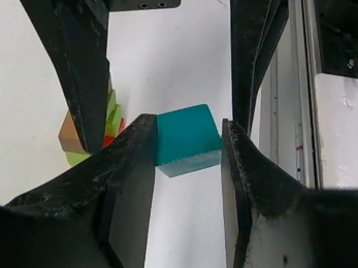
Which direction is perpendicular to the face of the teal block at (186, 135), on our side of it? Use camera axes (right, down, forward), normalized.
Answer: x=-0.21, y=-0.66, z=-0.72
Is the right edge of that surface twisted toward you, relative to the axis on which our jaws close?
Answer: Yes.
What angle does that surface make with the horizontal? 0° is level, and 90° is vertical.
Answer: 18°.
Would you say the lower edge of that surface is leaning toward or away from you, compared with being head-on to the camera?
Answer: Toward.
